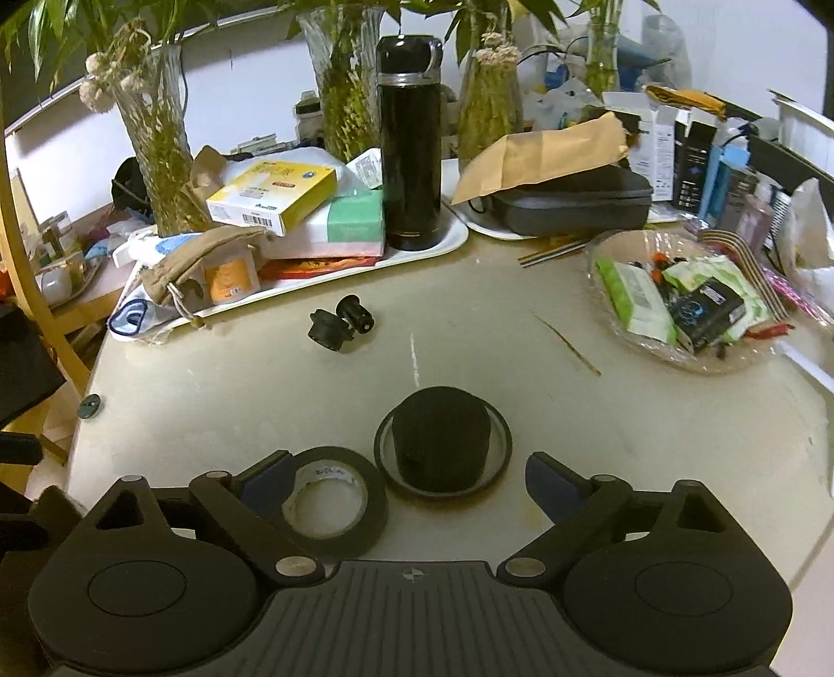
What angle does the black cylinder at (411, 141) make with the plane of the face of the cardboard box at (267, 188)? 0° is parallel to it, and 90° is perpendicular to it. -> 81°
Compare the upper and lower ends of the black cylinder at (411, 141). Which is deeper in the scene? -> Lower
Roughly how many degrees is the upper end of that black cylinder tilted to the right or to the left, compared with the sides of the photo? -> Left by 1°
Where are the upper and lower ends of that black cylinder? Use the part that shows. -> (409, 35) and (412, 250)
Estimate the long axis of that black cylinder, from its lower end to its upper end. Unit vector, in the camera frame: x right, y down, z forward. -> x=0.00, y=-0.74, z=-0.68
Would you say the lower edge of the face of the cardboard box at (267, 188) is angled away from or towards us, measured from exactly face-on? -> Towards
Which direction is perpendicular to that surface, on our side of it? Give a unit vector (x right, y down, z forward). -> x=0.02, y=-0.62, z=-0.78
